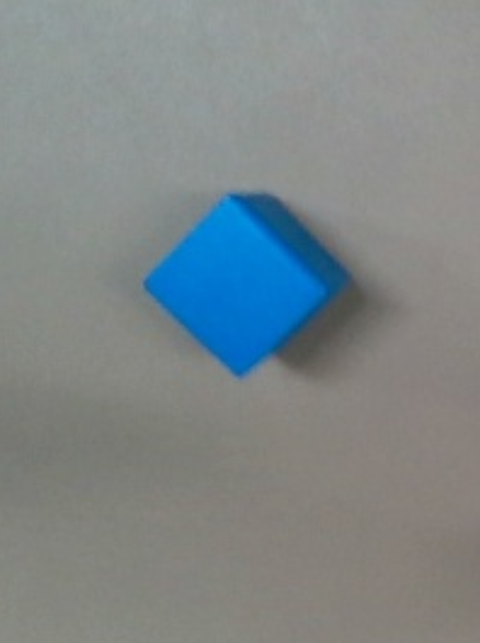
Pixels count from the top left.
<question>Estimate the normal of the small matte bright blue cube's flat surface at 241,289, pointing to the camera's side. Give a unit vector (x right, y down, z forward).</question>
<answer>(-0.28, 0.12, -0.95)</answer>
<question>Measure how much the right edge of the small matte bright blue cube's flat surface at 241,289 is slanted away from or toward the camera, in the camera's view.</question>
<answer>16 deg toward</answer>
